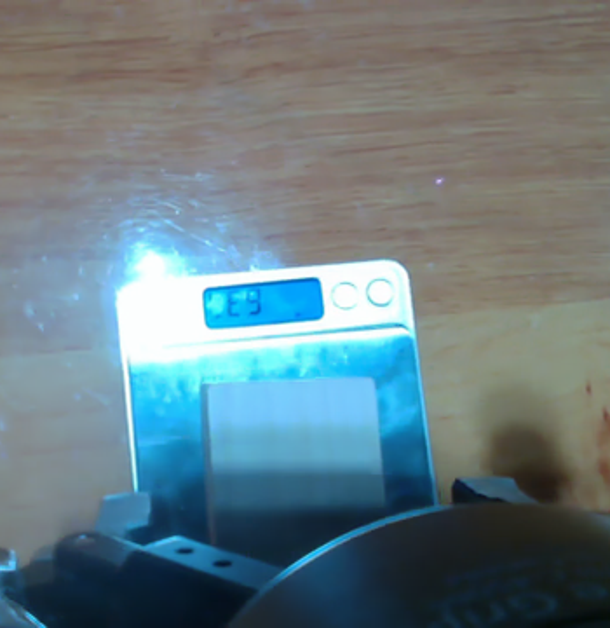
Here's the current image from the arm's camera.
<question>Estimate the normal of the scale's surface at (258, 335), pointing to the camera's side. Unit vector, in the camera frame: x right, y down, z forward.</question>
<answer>(0.14, -0.16, -0.98)</answer>
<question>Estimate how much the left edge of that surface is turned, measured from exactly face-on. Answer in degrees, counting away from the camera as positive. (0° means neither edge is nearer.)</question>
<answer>-5</answer>
